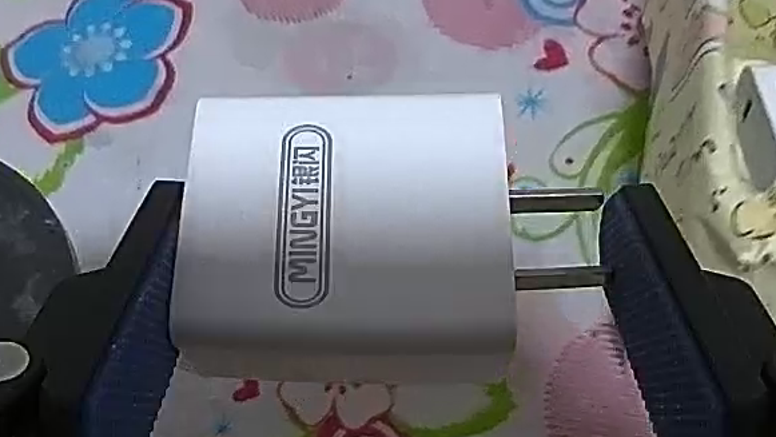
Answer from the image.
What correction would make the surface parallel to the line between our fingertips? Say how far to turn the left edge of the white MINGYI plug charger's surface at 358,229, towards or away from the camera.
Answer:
Turn it 2 degrees towards the camera
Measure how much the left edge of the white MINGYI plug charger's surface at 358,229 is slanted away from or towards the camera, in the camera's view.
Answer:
4 degrees away
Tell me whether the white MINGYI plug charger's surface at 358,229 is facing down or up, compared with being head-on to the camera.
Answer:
Up
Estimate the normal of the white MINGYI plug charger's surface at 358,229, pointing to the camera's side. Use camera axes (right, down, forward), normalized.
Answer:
(-0.04, -0.36, -0.93)
